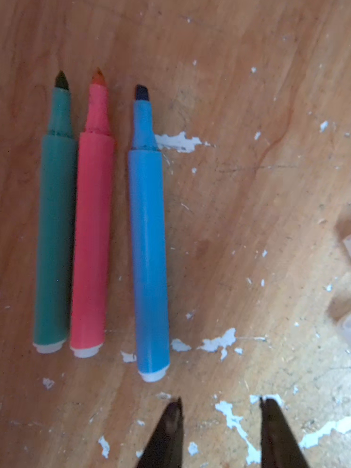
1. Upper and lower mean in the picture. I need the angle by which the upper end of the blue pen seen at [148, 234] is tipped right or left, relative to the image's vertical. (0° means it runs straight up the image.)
Left by 3 degrees.
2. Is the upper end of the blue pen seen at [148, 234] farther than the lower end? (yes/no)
No.
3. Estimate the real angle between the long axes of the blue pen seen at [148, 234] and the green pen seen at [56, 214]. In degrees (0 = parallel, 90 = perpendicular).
9 degrees.
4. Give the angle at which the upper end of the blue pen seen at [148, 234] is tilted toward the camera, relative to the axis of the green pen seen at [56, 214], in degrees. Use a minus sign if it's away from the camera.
-3
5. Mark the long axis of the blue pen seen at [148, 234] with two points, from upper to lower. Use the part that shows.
[141, 85] and [155, 381]
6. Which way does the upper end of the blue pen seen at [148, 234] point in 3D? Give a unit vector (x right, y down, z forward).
[-0.04, -0.99, -0.12]
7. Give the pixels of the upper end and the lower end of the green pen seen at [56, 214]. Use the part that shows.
[63, 71] and [50, 353]
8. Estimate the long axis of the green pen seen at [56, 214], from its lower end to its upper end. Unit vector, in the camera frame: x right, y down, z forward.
[0.11, -0.98, -0.16]
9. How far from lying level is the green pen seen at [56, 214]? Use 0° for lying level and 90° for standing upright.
0 degrees.
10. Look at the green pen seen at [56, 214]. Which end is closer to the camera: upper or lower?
Upper.
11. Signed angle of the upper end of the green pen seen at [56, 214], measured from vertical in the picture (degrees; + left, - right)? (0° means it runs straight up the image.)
-3
